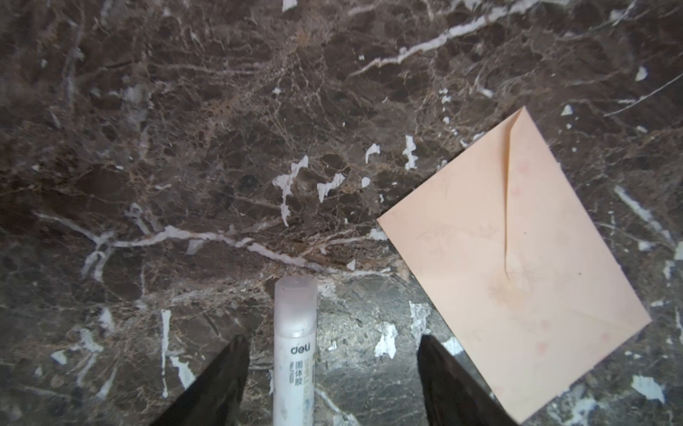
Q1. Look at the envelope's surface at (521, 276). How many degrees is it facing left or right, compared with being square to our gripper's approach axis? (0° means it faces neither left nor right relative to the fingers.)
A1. 0°.

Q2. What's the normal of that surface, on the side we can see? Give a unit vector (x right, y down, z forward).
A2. x=0.05, y=0.06, z=-1.00

